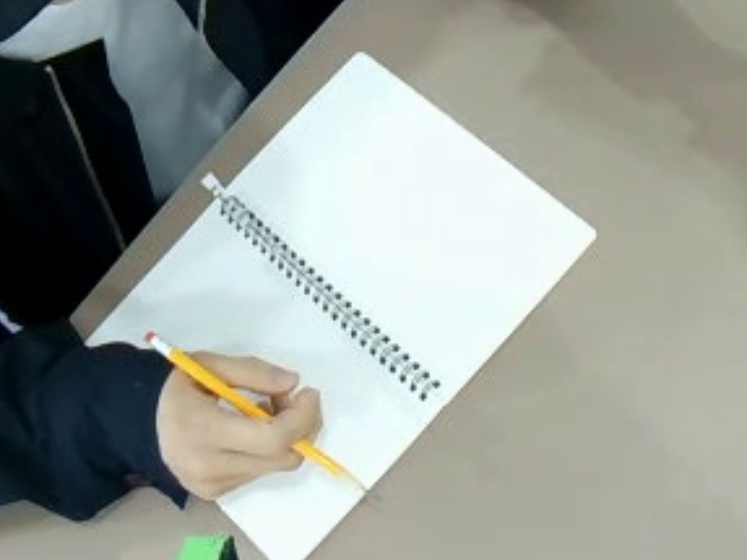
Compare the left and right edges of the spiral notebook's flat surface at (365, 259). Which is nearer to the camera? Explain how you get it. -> Normal (right, down, forward): [-0.22, -0.26, -0.94]
Result: Right.
